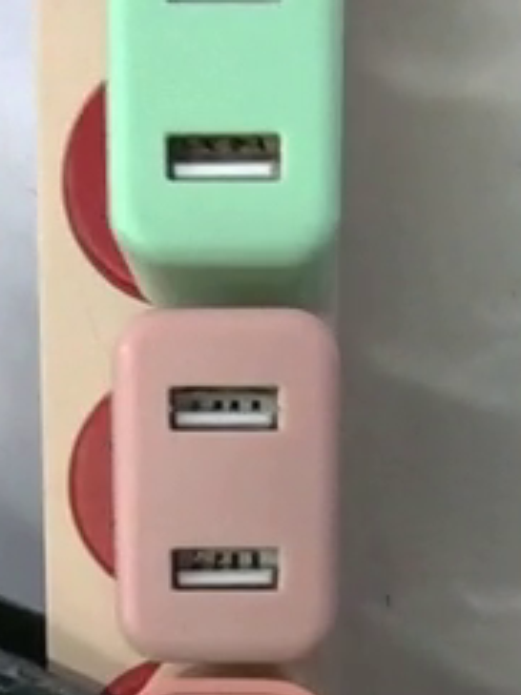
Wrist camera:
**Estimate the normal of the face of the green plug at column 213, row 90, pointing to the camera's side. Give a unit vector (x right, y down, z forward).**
x=-0.04, y=-0.15, z=-0.99

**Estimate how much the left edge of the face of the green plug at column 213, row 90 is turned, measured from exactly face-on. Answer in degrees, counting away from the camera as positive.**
4

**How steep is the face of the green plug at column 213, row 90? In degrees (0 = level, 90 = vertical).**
39 degrees.

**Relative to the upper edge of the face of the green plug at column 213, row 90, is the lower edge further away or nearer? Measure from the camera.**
Nearer.

